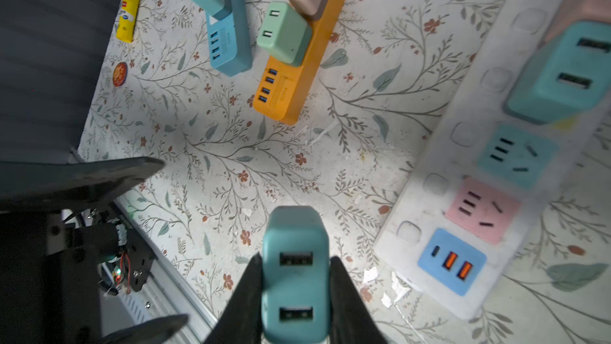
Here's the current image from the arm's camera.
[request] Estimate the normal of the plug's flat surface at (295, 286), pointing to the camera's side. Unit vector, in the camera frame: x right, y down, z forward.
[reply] x=0.07, y=0.01, z=-1.00
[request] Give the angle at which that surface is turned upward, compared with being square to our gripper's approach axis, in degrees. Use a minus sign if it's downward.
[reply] 34
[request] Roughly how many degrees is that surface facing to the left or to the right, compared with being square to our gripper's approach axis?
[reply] 2 degrees right.
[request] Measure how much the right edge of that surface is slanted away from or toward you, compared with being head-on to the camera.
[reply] 1 degree away.
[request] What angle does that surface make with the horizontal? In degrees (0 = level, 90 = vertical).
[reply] 29 degrees.
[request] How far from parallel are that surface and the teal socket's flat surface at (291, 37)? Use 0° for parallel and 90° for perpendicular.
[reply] 58 degrees.
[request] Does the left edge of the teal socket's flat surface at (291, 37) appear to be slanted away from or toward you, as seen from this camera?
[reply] Toward.
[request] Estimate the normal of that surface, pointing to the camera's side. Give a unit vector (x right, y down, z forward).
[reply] x=0.75, y=0.46, z=-0.48
